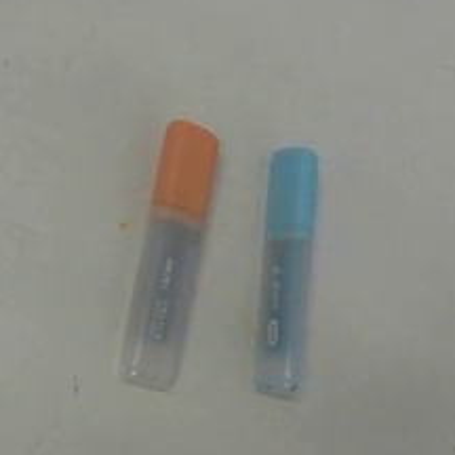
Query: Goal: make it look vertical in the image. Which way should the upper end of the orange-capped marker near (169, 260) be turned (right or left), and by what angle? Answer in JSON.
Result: {"turn": "left", "degrees": 11}
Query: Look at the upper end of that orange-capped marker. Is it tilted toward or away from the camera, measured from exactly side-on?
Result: away
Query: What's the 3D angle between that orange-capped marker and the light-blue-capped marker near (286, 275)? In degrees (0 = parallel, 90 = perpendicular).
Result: 6°
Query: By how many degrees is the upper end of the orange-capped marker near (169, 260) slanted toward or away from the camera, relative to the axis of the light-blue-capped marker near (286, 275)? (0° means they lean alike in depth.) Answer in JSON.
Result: {"direction": "toward", "degrees": 2}
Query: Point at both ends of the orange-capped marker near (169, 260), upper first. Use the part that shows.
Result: (194, 124) and (145, 388)
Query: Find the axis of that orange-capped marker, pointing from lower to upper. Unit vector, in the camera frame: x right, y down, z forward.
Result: (0.21, -0.94, 0.26)
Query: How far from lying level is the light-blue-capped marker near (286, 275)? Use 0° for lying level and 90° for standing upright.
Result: 0°
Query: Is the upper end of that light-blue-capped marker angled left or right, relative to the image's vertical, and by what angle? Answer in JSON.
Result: {"direction": "right", "degrees": 4}
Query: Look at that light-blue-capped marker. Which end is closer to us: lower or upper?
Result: lower
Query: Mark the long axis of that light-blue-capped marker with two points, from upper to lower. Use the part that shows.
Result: (295, 146) and (278, 397)
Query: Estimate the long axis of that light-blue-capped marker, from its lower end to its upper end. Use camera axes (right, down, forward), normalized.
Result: (0.10, -0.95, 0.28)
